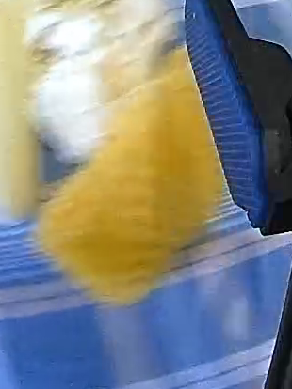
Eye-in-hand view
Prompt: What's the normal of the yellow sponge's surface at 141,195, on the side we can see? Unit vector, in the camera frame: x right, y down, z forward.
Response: (0.55, 0.30, -0.78)

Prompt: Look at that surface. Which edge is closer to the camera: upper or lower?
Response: Upper

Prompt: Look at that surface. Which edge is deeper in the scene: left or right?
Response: Right

